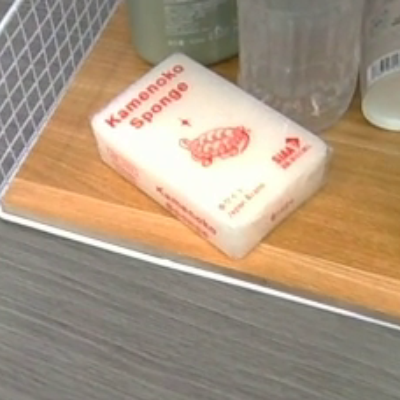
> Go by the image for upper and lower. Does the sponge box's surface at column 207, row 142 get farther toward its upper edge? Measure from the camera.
Yes.
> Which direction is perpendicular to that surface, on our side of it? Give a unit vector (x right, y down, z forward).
x=-0.06, y=-0.62, z=-0.78
